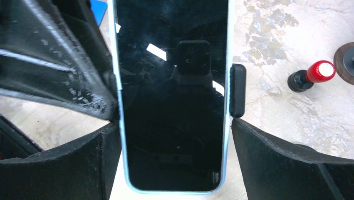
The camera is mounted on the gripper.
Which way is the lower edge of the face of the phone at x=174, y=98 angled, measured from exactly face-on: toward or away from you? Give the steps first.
Normal (right, down, forward): (-0.02, 0.20, -0.98)
Result: away from me
